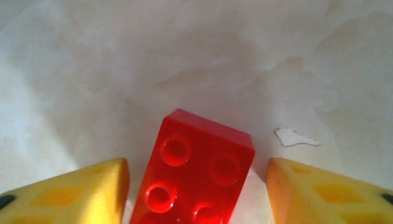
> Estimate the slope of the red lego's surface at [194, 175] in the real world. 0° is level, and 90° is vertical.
4 degrees.
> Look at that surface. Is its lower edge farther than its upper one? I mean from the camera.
Yep.
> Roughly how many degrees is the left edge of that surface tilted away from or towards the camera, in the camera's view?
5 degrees away.
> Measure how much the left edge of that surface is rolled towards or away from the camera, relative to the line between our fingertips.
4 degrees away.
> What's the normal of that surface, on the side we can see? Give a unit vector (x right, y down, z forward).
x=-0.07, y=0.16, z=-0.98
